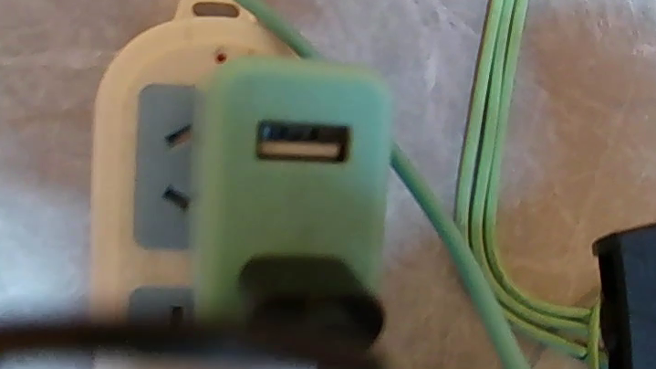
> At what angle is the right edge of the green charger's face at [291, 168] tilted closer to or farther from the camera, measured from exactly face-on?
farther from the camera by 9 deg
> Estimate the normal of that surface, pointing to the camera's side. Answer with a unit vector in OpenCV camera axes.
(0.21, -0.01, -0.98)
